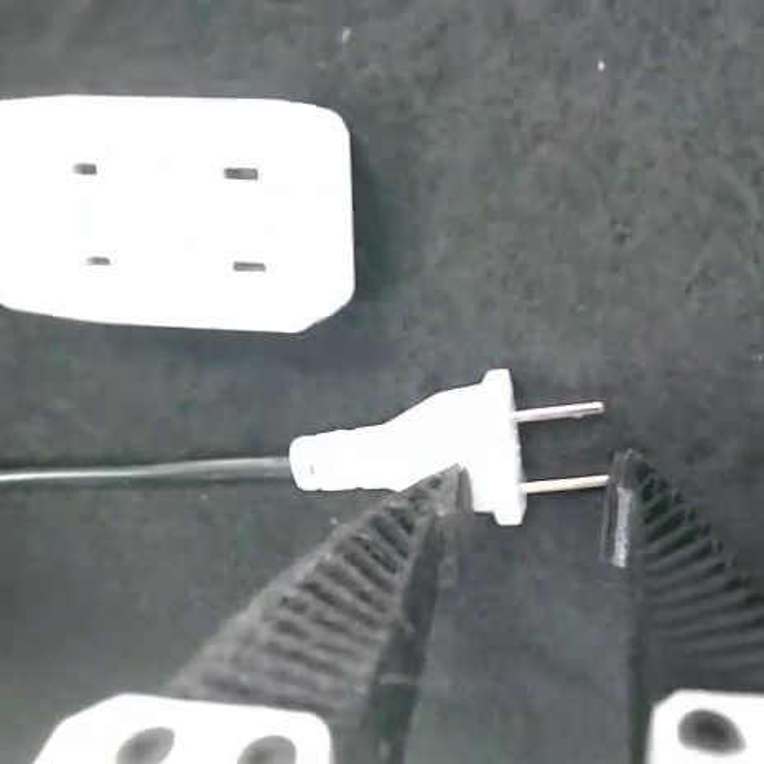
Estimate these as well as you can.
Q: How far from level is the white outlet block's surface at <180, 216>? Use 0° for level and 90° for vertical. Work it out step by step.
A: Normal (right, down, forward): (-0.19, 0.29, -0.94)
Up: (-0.24, 0.31, -0.92)
Result: 4°
